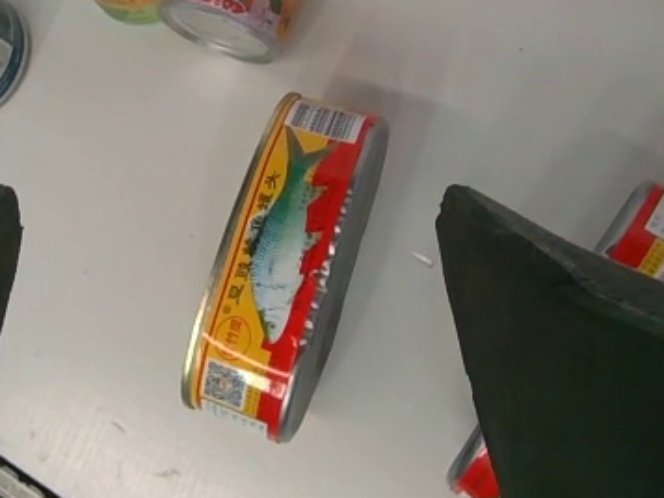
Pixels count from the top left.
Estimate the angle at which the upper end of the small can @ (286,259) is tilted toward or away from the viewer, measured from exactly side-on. 0 degrees
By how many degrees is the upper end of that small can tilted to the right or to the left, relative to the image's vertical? 17 degrees right
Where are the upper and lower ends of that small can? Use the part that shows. (335,103) and (234,425)
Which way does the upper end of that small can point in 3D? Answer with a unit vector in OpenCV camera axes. (0.30, -0.95, 0.04)
